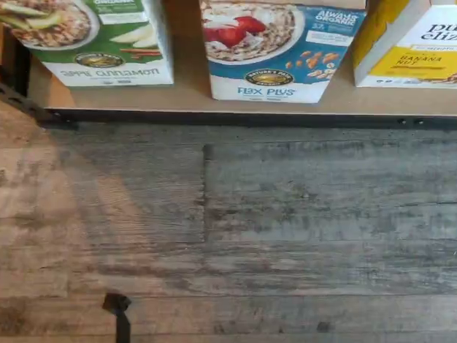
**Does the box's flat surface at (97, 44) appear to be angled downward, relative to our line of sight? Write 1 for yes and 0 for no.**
1

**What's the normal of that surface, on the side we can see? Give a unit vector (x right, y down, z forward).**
[0.03, 0.99, -0.17]

